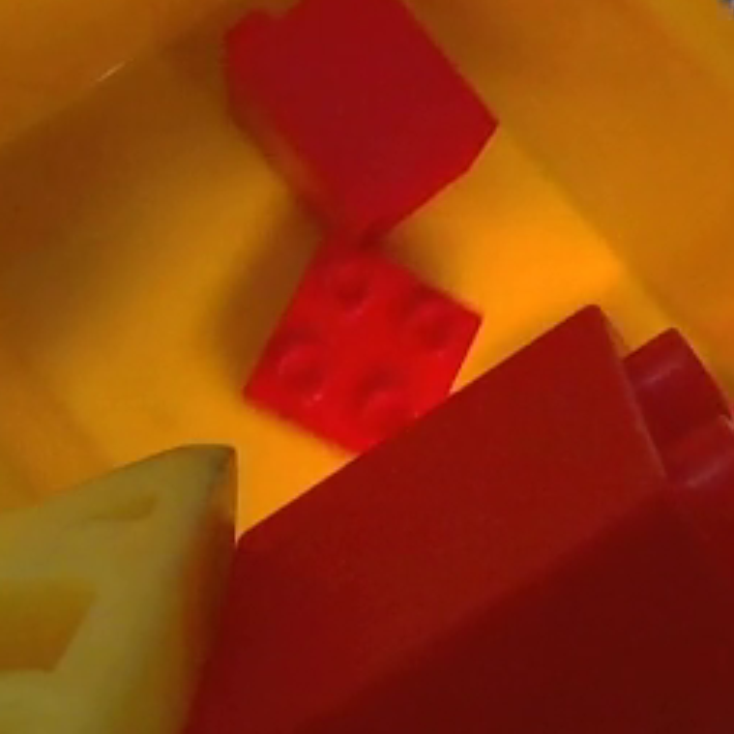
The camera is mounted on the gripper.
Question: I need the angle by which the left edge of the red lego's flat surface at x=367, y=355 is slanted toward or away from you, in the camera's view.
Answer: Toward by 5 degrees

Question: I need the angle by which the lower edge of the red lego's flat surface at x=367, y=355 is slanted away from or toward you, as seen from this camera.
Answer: Toward by 5 degrees

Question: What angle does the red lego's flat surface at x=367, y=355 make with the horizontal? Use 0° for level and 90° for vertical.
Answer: 1 degree

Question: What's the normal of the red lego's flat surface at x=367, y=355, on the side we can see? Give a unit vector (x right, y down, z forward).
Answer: (0.08, -0.08, -0.99)

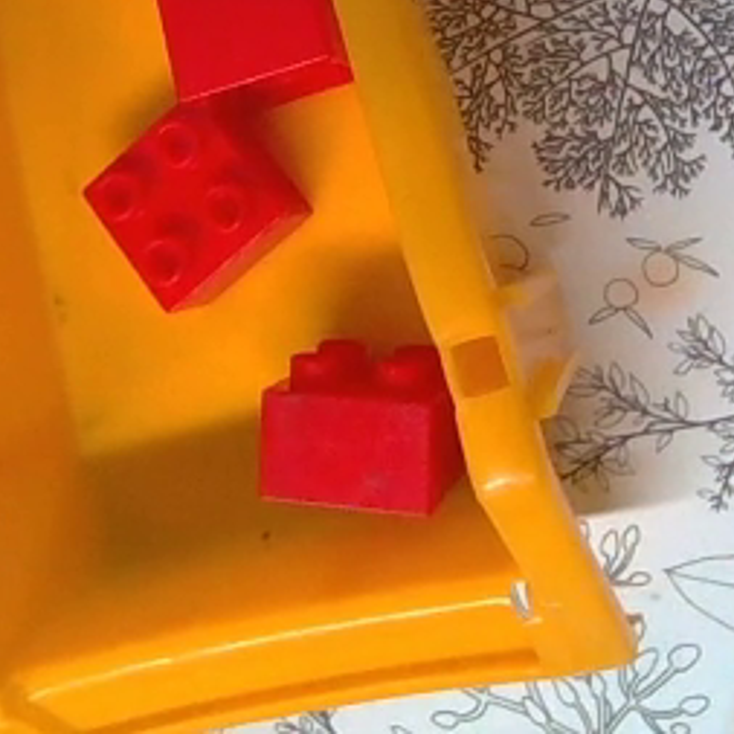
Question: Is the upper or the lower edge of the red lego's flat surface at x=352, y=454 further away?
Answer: Lower

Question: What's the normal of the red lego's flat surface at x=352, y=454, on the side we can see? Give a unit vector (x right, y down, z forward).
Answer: (-0.28, 0.14, -0.95)

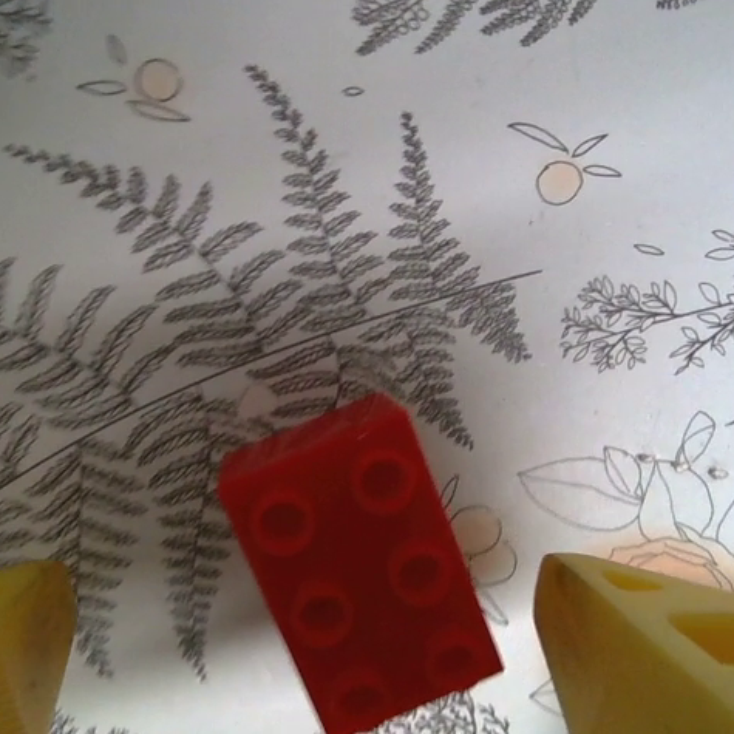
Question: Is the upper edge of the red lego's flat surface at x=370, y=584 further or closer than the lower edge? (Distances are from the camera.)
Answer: Closer

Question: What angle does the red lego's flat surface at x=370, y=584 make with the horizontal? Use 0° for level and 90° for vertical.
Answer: 2 degrees

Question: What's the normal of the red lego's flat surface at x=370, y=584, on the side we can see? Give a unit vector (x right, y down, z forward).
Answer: (0.18, 0.15, -0.97)

